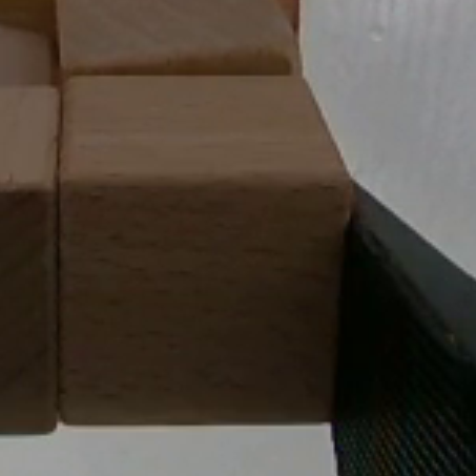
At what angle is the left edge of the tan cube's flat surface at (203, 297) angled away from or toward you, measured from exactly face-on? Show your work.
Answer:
Normal (right, down, forward): [0.11, 0.45, -0.89]
Result: 5 deg toward
